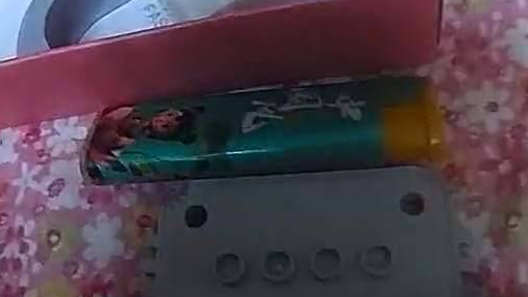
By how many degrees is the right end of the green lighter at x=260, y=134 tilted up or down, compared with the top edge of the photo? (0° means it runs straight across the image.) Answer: Up by 6 degrees.
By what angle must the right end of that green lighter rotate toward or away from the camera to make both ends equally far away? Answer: Turn it away from the camera by 9 degrees.
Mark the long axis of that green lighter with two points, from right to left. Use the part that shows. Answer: x=439, y=116 and x=81, y=154
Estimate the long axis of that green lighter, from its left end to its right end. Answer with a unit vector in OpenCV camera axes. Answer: x=0.98, y=-0.10, z=-0.15
